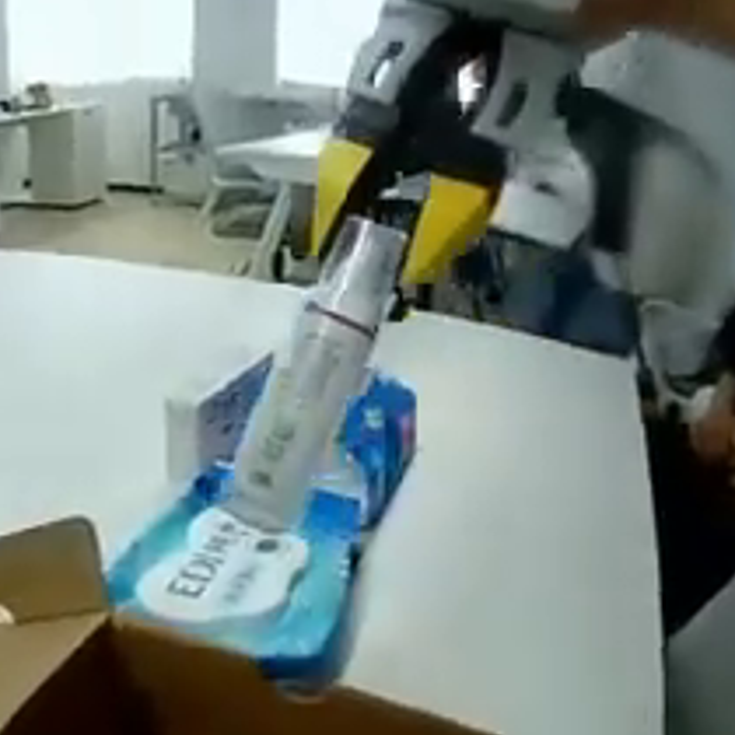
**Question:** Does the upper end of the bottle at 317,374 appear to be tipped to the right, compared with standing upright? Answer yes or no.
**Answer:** Yes.

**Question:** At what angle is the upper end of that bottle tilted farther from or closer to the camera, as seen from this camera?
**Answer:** Farther from the camera by 4°.

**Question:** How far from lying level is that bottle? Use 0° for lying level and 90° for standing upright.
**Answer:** 58°.

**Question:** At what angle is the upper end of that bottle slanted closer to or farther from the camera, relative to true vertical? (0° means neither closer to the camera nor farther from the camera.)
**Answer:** Farther from the camera by 27°.

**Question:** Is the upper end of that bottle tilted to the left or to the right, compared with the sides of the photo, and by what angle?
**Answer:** To the right by 23°.

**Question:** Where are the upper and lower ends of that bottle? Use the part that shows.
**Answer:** 380,223 and 253,525

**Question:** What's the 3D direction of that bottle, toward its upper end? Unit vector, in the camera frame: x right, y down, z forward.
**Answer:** x=0.39, y=-0.92, z=0.10

